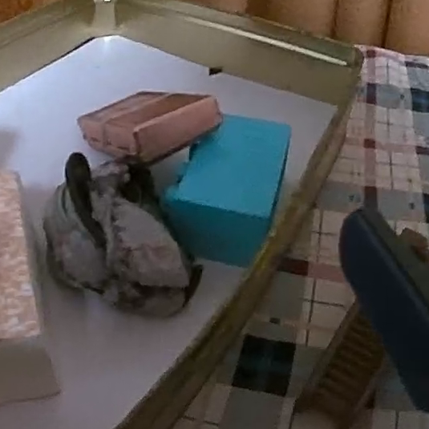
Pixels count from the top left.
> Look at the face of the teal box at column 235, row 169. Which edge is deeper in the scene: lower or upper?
The upper edge
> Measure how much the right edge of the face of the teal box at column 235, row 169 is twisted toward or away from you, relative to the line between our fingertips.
3° toward me
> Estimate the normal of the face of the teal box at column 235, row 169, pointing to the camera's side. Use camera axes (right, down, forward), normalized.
x=0.05, y=-0.67, z=-0.74
